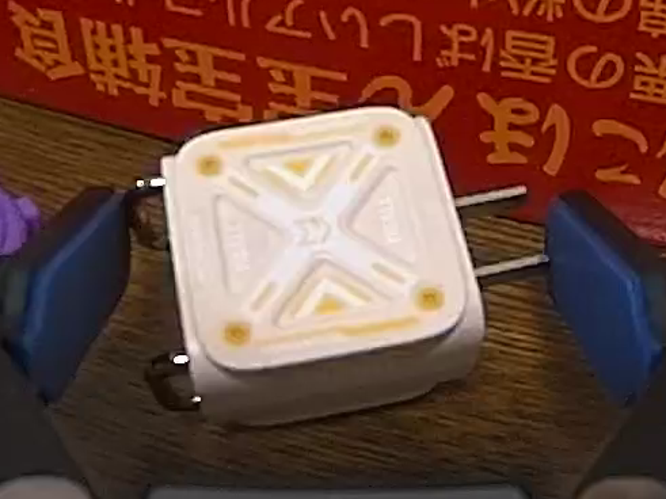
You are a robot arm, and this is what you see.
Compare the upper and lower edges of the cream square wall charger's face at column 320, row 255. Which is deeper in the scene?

The upper edge

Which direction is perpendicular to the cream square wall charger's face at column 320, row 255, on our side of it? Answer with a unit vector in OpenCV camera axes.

[0.03, -0.45, -0.89]

